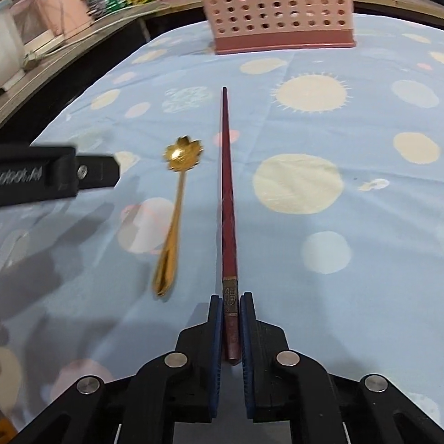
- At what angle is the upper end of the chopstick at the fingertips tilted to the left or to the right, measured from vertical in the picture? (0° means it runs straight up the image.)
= Left by 2°.
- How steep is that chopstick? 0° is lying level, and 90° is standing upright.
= 2°.
